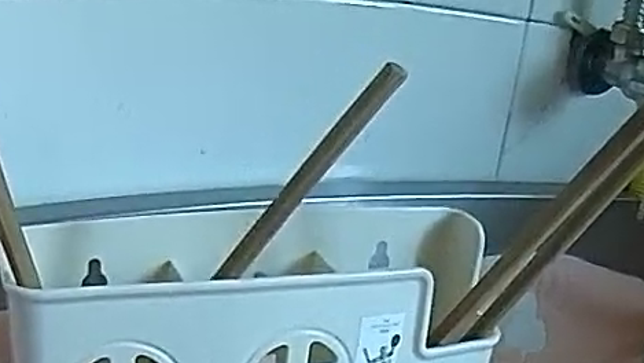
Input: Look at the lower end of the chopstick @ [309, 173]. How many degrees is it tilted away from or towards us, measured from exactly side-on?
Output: Away from us by 18°
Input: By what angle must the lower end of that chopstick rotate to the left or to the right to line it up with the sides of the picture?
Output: Turn it to the right by 40°
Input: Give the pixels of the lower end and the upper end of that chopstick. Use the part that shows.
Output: [221, 283] and [400, 66]
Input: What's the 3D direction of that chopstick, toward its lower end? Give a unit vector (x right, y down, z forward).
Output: (-0.60, 0.74, 0.29)
